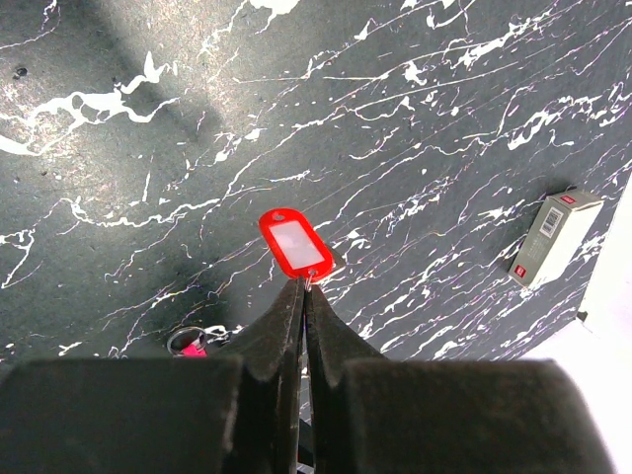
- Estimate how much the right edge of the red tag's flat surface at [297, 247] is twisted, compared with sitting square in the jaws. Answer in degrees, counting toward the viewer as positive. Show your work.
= Normal (right, down, forward): (-0.08, -0.66, -0.74)
Line between the fingertips: (1.00, 0.00, 0.01)
Result: 5
